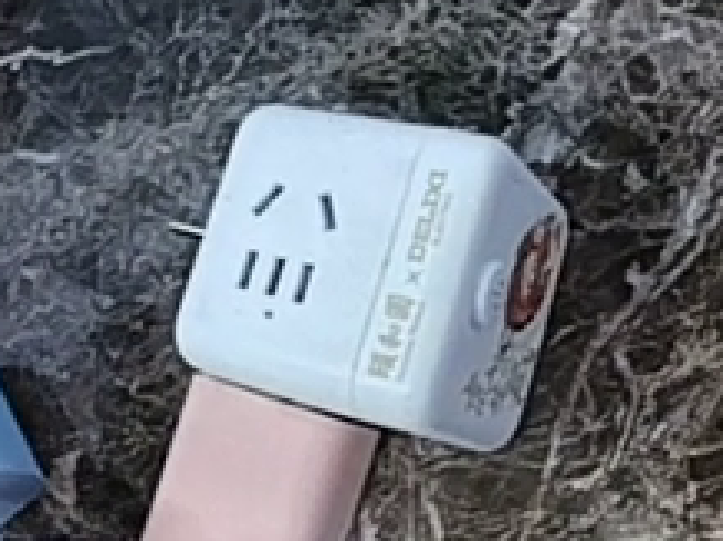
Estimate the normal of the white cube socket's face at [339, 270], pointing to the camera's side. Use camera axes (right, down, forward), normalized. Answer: (-0.43, -0.24, -0.87)
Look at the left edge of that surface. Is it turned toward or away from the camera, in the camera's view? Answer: Away
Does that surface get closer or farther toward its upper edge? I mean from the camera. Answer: Farther
